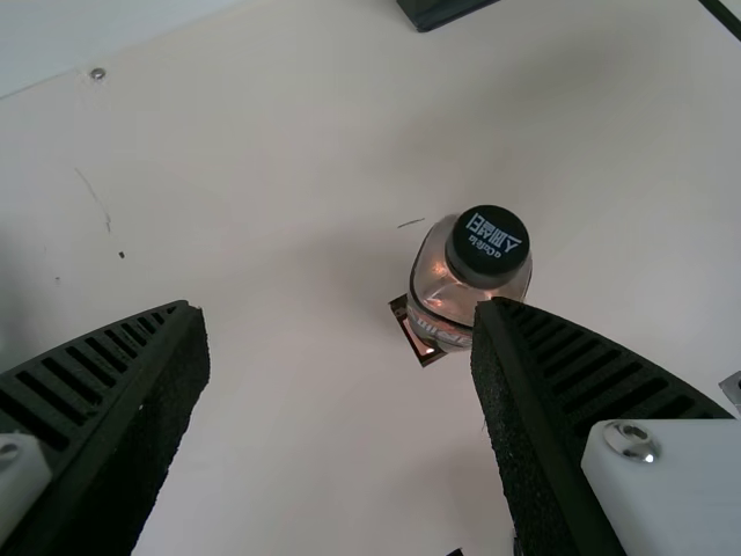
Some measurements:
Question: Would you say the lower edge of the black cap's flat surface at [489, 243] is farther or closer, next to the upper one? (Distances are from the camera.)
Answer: Closer

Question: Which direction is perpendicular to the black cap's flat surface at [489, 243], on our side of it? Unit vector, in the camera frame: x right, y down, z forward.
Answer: (-0.02, -0.31, -0.95)

